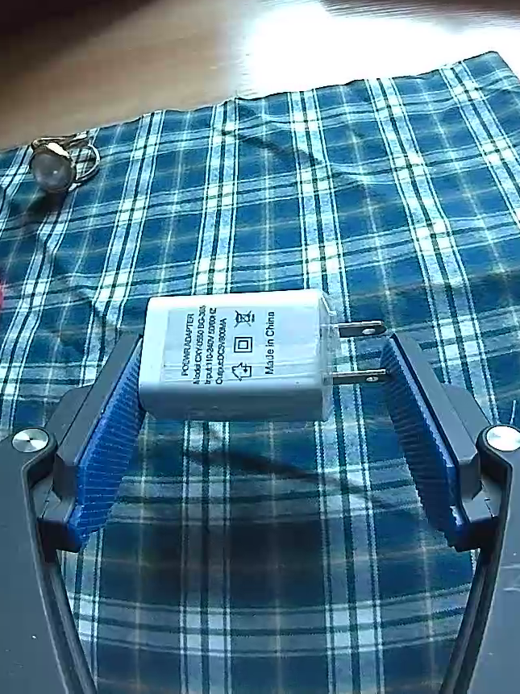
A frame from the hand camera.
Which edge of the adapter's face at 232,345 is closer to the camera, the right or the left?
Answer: right
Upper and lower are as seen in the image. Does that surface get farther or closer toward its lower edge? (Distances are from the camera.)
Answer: closer
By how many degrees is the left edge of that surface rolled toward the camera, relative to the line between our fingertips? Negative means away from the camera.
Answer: -5
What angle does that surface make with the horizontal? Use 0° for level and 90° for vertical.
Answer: 7 degrees
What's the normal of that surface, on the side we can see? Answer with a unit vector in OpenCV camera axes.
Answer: (-0.11, -0.36, -0.93)
